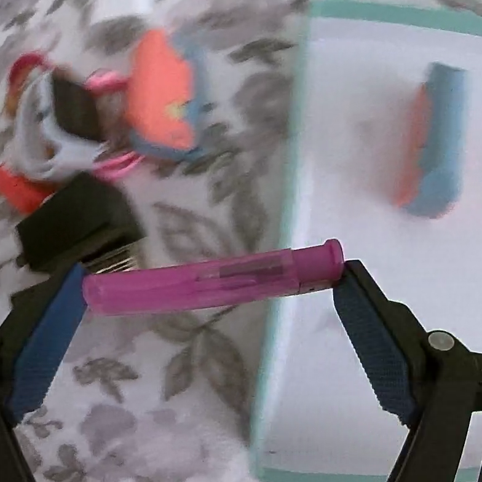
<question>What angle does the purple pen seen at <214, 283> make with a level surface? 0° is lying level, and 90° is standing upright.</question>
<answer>3°.</answer>
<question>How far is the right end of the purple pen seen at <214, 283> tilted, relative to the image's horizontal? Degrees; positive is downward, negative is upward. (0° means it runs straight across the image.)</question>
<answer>-8</answer>
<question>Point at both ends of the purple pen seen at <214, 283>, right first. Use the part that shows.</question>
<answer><344, 259> and <83, 298></answer>
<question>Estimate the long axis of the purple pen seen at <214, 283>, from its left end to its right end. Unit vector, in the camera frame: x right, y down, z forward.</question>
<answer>(0.98, -0.17, -0.05)</answer>
